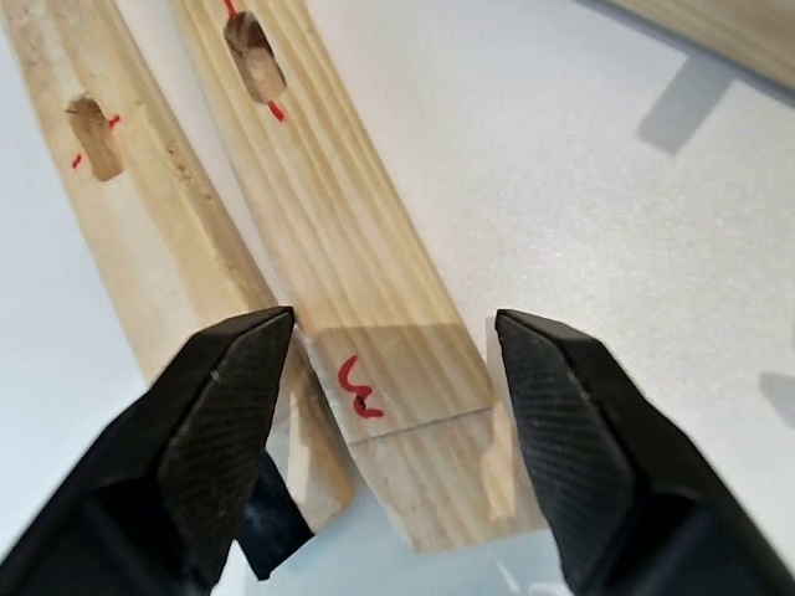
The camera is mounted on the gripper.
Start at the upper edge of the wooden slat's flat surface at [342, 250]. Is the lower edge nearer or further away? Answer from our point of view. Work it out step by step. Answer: Normal (right, down, forward): (-0.11, -0.14, -0.98)
Result: nearer
